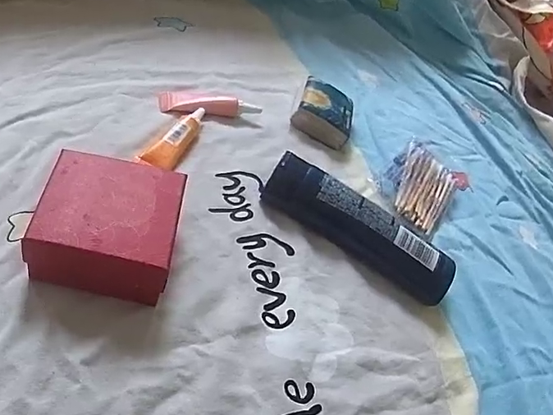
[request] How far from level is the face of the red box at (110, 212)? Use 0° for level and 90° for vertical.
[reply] 1°.
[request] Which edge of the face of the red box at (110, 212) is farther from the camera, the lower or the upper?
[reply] Upper.
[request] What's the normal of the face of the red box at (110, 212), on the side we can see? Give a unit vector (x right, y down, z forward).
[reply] [0.34, -0.67, -0.66]
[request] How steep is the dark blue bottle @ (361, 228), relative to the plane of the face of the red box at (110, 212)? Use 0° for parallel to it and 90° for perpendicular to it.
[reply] 2°.
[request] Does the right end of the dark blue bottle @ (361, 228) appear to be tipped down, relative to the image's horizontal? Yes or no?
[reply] Yes.
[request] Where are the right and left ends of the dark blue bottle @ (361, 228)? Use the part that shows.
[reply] (447, 292) and (271, 170)
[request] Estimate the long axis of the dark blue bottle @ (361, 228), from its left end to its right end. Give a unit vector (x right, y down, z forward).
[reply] [0.86, 0.52, -0.02]
